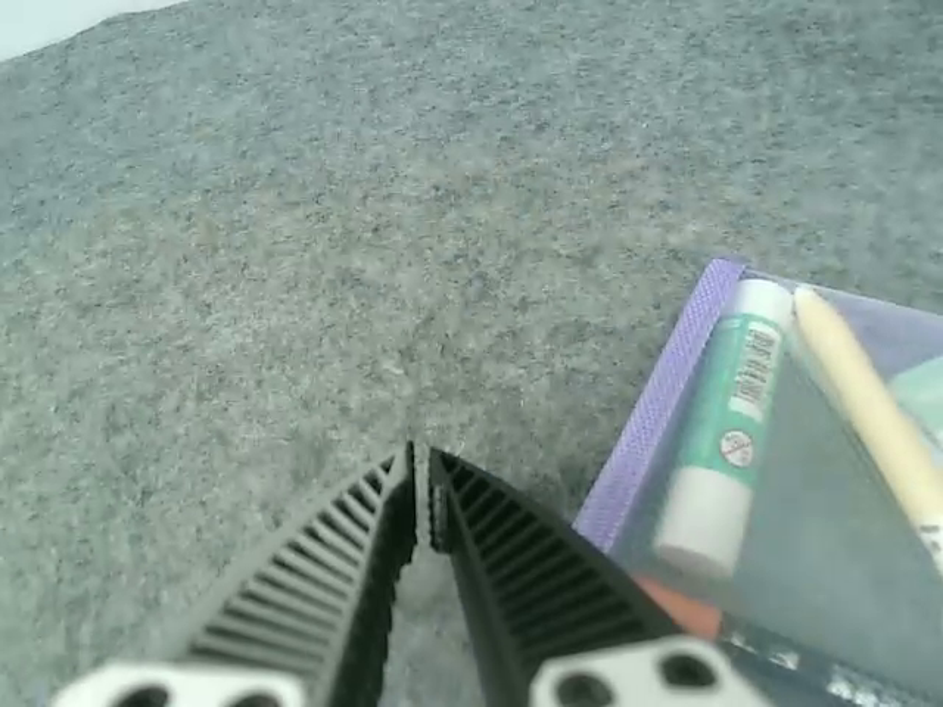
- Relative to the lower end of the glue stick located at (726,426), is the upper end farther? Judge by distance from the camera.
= Yes
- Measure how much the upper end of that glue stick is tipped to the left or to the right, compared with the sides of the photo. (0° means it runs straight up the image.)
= Right by 15°
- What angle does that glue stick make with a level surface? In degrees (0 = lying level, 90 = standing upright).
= 2°
